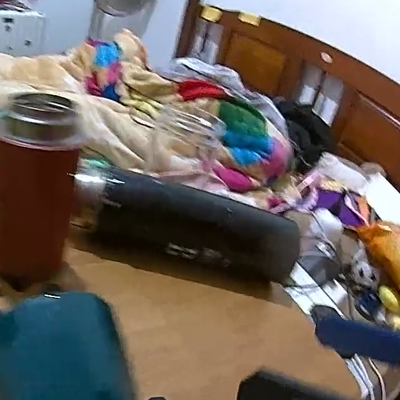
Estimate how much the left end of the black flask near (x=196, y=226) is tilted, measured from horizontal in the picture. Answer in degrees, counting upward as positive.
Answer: 18
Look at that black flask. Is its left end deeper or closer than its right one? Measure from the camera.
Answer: Closer
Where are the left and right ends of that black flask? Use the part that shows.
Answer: (x=91, y=196) and (x=297, y=262)
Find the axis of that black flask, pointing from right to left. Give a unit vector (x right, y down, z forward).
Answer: (-0.92, -0.28, -0.29)
